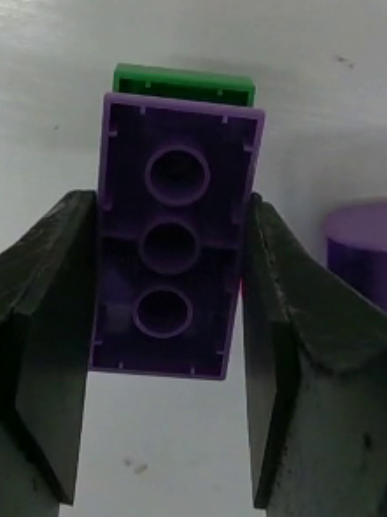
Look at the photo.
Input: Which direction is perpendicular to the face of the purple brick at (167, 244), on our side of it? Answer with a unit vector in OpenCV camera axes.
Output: (0.01, 0.44, -0.90)
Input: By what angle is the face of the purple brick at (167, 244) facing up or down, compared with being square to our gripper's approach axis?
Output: Up by 34°
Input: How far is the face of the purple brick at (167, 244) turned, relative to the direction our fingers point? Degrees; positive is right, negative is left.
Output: 2
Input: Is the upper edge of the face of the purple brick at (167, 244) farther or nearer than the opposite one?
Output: Nearer
